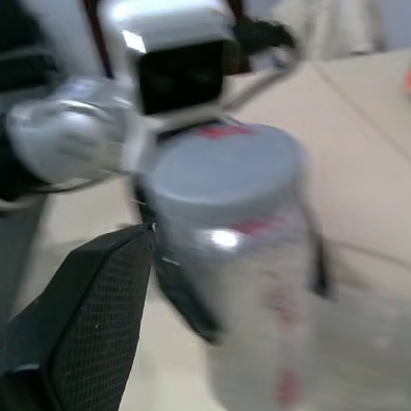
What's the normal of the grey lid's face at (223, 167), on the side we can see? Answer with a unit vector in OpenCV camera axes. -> [-0.22, -0.77, -0.60]
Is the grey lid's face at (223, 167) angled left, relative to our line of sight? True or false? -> true
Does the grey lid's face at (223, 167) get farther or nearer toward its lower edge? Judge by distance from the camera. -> nearer
